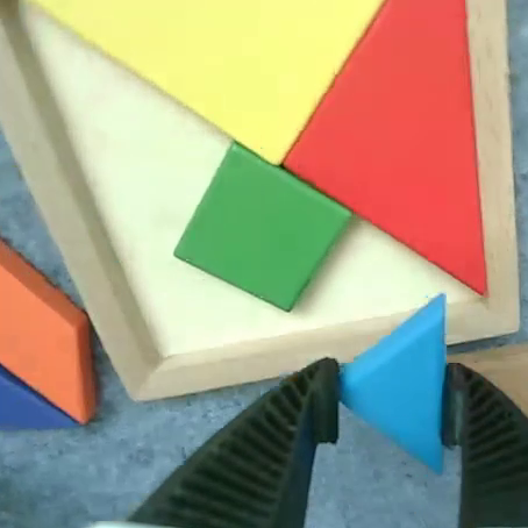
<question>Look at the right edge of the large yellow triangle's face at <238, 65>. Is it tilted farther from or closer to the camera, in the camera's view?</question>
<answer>closer</answer>
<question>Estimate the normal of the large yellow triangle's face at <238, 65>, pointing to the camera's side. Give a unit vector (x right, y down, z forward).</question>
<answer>(-0.13, 0.40, -0.91)</answer>
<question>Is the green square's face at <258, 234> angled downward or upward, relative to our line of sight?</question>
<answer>down</answer>
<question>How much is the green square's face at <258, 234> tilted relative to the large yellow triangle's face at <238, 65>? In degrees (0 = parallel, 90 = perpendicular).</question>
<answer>2°</answer>
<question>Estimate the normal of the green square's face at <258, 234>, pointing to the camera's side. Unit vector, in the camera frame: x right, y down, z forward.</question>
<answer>(-0.14, 0.42, -0.90)</answer>
